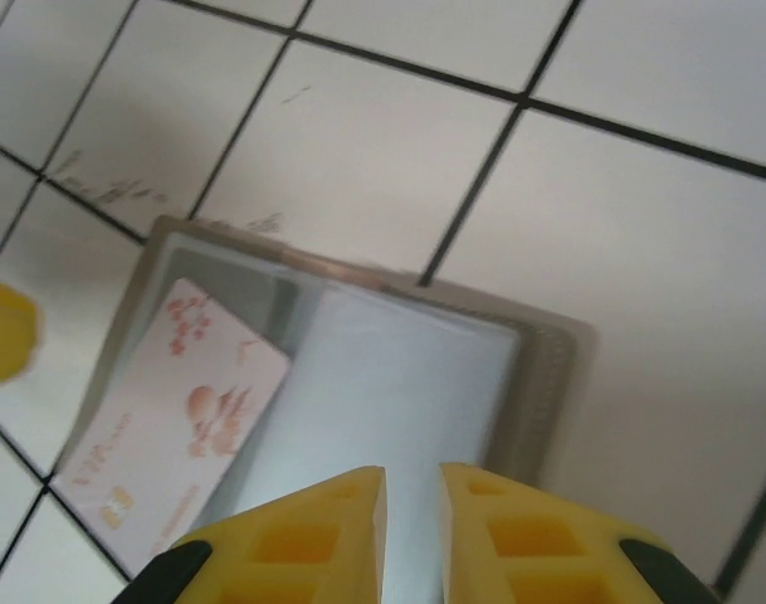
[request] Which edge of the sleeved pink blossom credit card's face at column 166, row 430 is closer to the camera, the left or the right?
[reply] Right.
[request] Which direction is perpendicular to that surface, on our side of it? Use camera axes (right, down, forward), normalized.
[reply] x=-0.38, y=-0.16, z=-0.91
